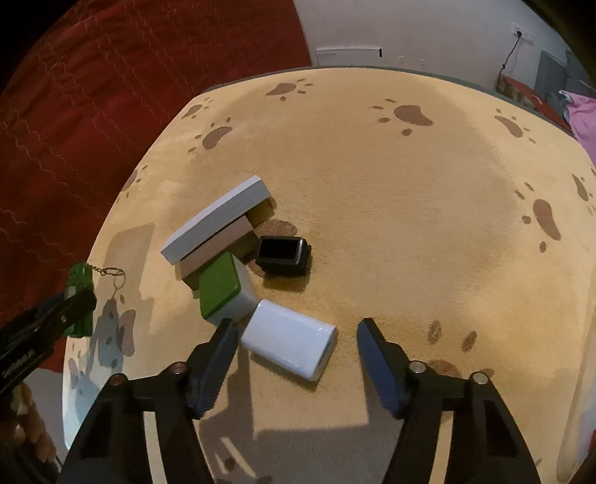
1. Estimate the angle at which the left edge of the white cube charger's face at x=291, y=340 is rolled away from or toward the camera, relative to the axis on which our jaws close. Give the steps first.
Normal (right, down, forward): x=-0.23, y=-0.40, z=-0.89
Line between the fingertips: x=1.00, y=0.00, z=0.00
Result: away from the camera by 13°
